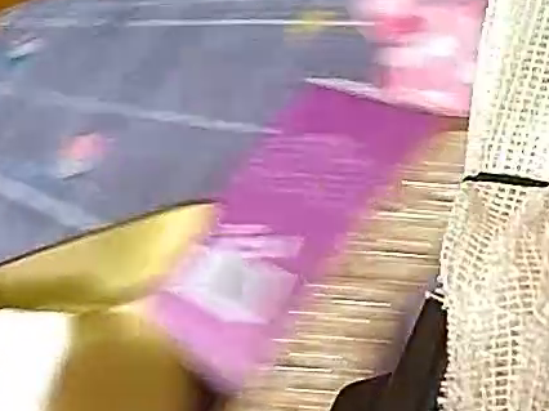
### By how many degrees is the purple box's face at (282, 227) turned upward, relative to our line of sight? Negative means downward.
37

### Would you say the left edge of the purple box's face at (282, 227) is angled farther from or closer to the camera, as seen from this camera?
Farther.

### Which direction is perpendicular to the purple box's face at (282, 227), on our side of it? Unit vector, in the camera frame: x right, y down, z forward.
[-0.36, -0.58, -0.73]

